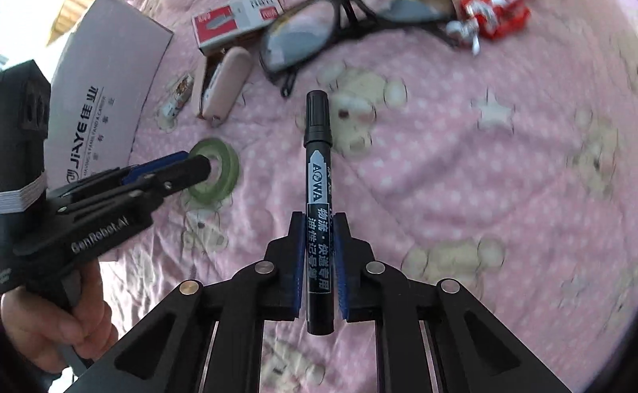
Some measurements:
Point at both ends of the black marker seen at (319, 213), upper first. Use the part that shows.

(318, 90) and (319, 335)

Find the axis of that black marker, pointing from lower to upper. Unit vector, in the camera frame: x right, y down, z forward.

x=-0.01, y=-0.98, z=0.18

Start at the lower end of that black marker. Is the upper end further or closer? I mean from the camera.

further

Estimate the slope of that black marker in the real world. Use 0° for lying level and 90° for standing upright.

8°

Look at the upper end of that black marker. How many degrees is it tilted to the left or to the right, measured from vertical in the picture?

0°

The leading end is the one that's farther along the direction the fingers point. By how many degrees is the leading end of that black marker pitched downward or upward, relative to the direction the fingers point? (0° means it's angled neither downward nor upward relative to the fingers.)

55° up

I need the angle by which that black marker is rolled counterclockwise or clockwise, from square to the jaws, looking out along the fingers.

0°

